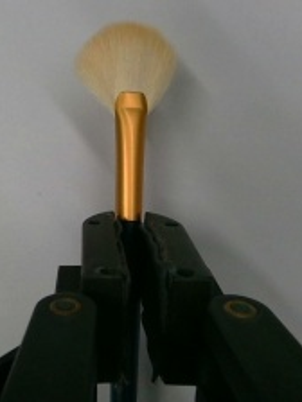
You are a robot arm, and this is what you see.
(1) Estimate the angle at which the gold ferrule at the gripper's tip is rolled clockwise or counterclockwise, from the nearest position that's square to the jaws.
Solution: 0 deg
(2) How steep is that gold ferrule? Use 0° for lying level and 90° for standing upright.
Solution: 10 deg
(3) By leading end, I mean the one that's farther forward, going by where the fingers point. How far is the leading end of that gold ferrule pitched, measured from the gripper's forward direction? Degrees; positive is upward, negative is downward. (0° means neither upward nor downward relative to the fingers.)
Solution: 75
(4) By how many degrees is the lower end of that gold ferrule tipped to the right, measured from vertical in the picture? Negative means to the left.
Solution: -1
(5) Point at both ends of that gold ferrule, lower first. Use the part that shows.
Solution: (129, 219) and (131, 92)
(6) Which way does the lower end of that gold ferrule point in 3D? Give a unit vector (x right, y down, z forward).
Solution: (-0.01, 1.00, 0.00)
